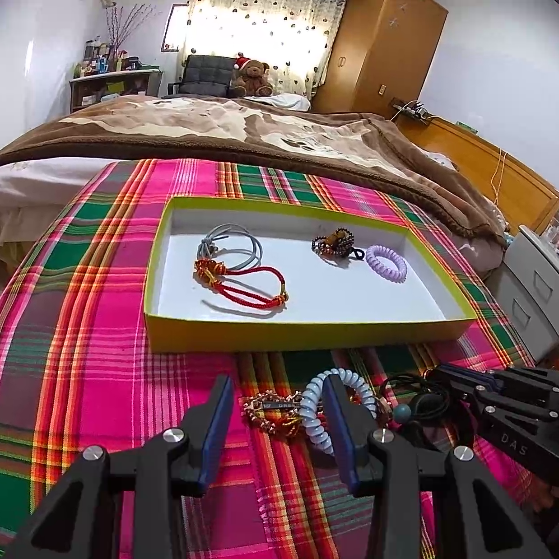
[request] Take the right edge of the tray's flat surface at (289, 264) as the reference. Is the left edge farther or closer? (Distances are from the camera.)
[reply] closer
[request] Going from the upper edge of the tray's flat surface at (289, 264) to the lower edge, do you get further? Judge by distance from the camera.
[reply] no
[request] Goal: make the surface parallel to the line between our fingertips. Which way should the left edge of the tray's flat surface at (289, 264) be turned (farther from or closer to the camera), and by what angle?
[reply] turn it 13° farther from the camera
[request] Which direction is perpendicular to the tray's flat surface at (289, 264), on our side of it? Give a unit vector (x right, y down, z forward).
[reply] x=0.24, y=-0.73, z=-0.64
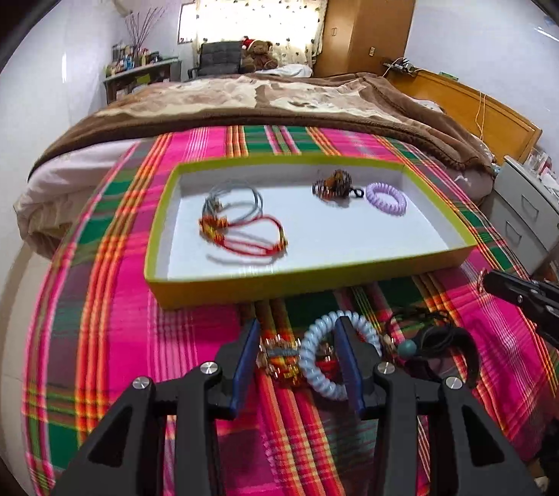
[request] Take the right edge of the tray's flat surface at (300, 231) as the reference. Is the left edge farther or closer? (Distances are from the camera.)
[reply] closer
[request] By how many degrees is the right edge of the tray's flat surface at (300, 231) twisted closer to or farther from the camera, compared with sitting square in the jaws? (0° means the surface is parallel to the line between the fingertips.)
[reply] 7° farther from the camera
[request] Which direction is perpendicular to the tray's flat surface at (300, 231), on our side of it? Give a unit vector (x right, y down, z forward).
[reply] x=0.08, y=-0.67, z=-0.74
